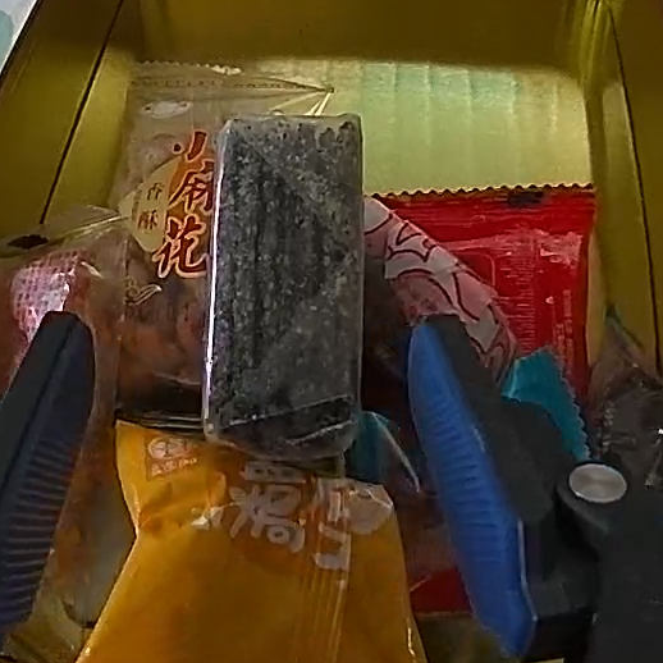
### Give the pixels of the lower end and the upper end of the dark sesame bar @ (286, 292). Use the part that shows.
(286, 467) and (286, 115)

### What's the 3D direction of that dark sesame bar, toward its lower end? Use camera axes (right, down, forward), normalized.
x=0.02, y=0.99, z=-0.14

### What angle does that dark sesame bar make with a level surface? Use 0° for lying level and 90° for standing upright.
15°.

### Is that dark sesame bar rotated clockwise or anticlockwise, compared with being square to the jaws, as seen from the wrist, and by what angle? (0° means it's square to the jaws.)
1° clockwise.

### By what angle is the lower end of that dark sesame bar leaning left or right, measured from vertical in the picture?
0°.

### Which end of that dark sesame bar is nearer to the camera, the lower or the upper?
The lower end.

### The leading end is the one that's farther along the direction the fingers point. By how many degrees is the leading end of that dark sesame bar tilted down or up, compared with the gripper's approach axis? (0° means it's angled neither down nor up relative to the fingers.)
52° up.

